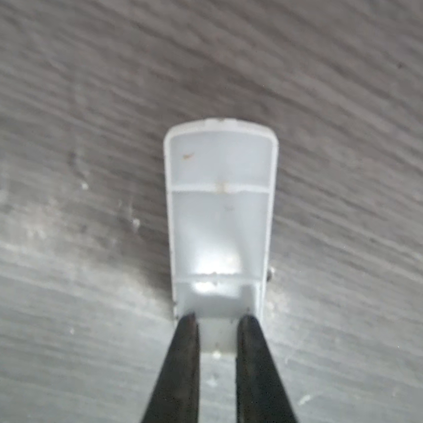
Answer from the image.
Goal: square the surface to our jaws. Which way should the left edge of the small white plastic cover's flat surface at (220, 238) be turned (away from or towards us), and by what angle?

Turn it away from us by 1 deg.

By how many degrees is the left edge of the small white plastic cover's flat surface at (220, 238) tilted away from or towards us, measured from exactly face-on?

Towards by 3 deg.

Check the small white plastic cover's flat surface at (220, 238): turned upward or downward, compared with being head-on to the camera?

Down.

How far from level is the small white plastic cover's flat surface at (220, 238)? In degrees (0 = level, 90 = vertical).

5 deg.

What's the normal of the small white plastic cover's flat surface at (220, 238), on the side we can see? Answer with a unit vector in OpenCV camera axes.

x=0.02, y=0.50, z=-0.87

